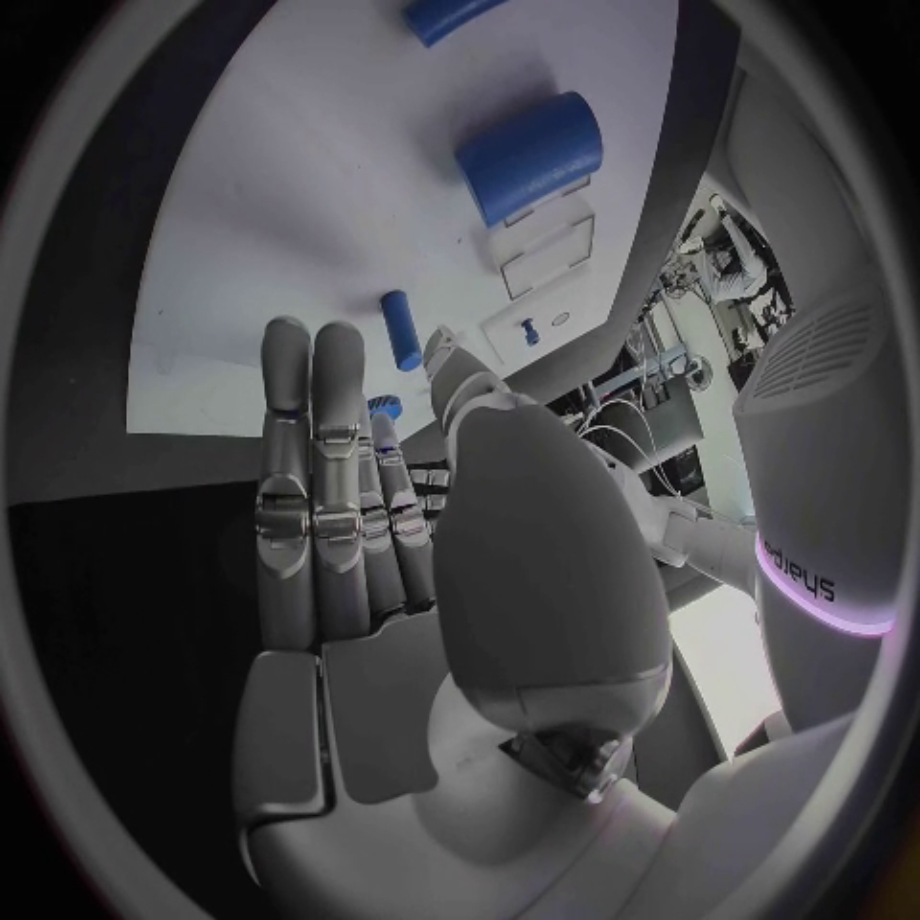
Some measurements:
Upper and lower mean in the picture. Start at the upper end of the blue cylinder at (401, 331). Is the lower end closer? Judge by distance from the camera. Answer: yes
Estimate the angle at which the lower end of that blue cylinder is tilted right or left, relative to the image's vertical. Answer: right by 14°
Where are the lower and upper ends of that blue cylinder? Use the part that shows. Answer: (410, 370) and (391, 291)
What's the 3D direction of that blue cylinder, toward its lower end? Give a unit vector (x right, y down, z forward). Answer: x=0.32, y=0.94, z=-0.10
